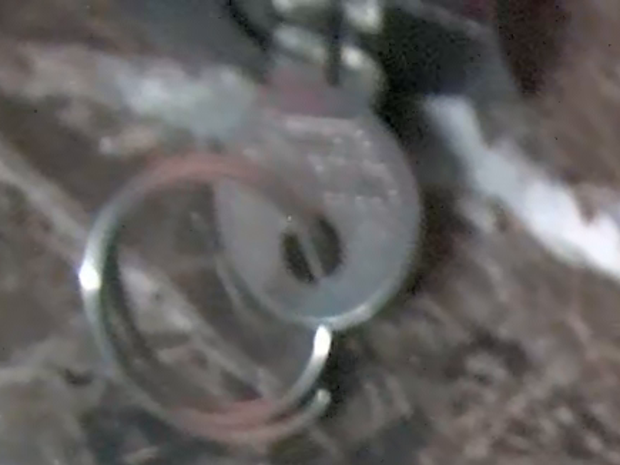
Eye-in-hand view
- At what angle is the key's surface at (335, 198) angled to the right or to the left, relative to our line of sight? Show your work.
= Normal (right, down, forward): (-0.49, -0.35, -0.80)
Result: 30 degrees left
